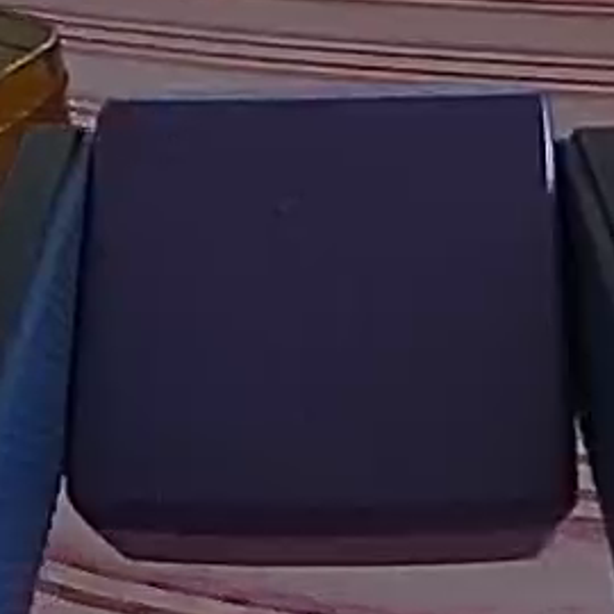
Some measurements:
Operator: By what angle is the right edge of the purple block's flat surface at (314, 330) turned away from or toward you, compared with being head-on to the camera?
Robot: 7 degrees toward.
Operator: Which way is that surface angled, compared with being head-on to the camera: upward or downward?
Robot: Up.
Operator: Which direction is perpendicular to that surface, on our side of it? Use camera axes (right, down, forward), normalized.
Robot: [-0.12, -0.28, -0.95]
